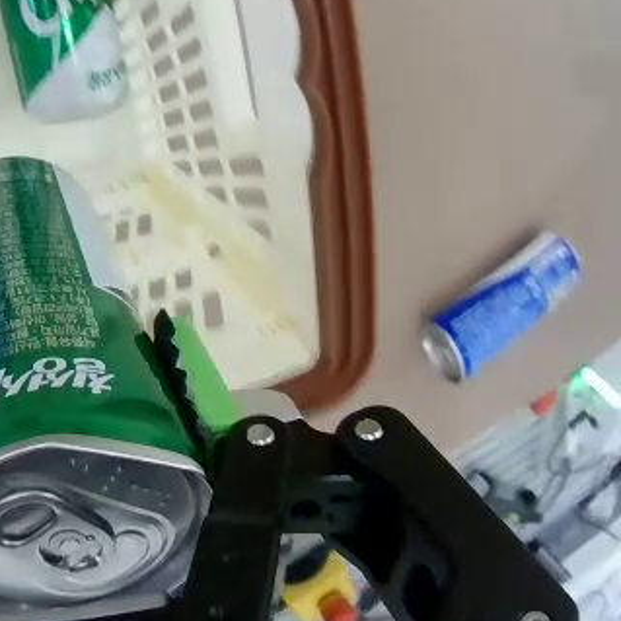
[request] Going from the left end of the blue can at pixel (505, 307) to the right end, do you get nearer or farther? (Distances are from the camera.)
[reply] Farther
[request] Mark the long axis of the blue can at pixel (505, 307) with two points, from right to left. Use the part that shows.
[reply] (572, 247) and (434, 364)
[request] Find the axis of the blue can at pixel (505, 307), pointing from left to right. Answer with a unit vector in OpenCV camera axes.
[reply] [0.82, -0.52, 0.23]
